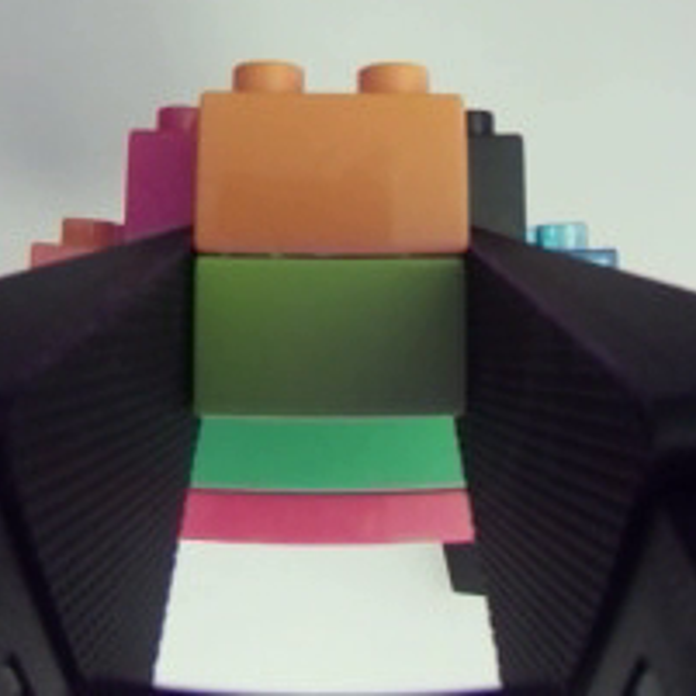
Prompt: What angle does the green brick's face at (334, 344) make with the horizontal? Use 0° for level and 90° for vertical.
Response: 35°

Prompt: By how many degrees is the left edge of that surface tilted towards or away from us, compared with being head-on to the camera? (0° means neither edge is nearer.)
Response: 0°

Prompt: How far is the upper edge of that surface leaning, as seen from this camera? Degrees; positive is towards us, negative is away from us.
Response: 15

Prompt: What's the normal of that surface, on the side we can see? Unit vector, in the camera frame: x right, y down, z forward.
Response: (0.02, 0.26, -0.97)

